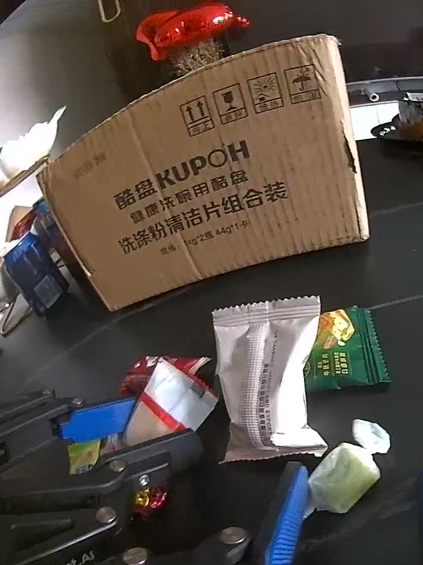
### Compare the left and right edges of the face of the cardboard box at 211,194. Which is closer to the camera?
the right edge

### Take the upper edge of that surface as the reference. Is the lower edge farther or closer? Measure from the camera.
farther

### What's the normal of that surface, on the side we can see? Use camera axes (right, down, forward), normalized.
x=-0.21, y=0.59, z=-0.78

